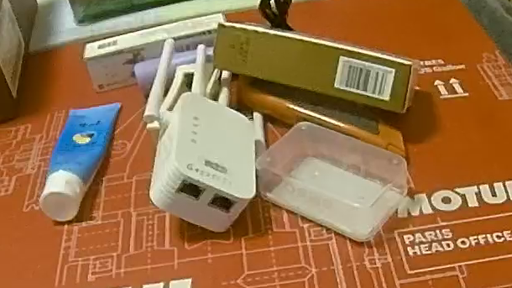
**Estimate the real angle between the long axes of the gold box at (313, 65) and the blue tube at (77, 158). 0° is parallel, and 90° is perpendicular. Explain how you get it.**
Ends: right (412, 94); left (213, 40)
Axis, left to right (right, down, forward): [0.91, 0.28, -0.30]
Other ends: upper (106, 97); lower (49, 218)
Other axis, lower to upper: [-0.01, -0.46, 0.89]
Result: 67°

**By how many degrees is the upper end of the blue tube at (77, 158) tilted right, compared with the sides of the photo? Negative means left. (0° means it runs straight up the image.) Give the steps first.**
Ends: upper (106, 97); lower (49, 218)
Result: 25

